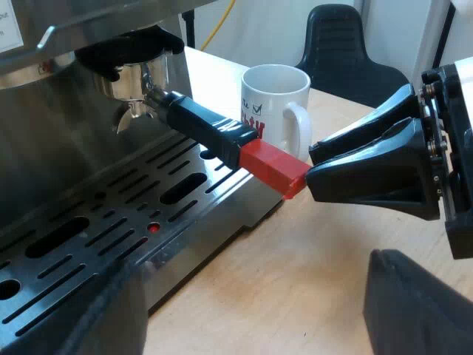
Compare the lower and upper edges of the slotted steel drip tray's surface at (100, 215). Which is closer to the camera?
Lower.
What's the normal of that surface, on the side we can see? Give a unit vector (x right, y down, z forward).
x=0.01, y=-0.80, z=-0.60
